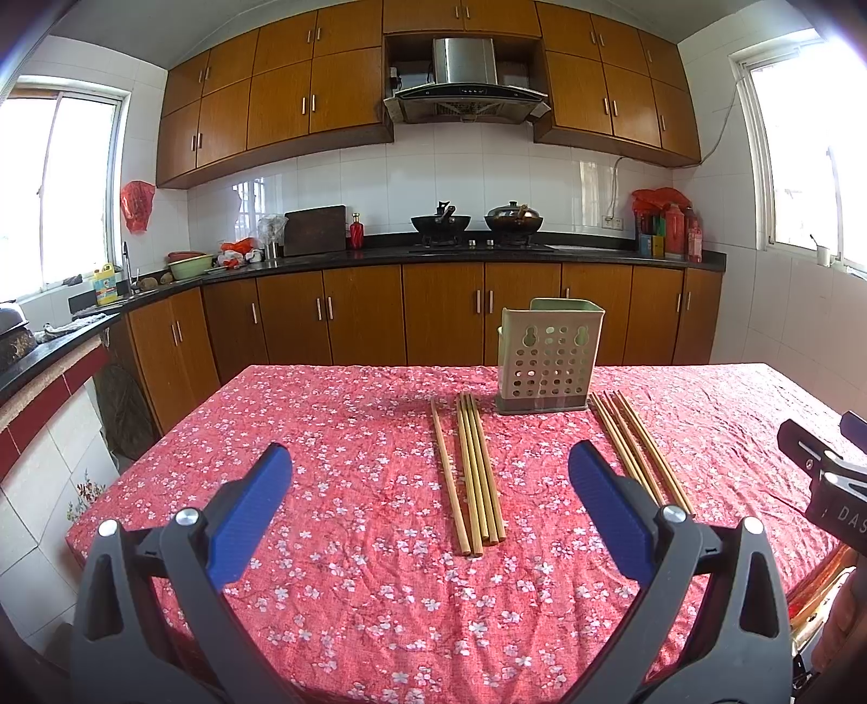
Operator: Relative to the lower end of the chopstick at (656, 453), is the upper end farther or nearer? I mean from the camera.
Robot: farther
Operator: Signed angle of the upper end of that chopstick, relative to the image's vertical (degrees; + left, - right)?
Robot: 31
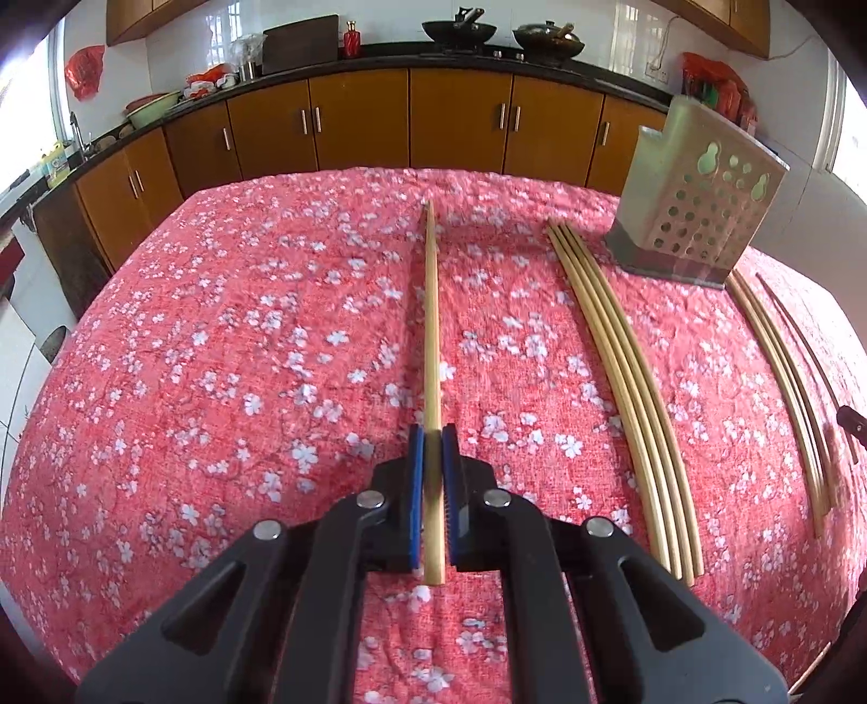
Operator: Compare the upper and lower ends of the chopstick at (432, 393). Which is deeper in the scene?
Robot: upper
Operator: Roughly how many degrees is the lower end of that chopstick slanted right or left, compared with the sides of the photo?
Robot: 1 deg right
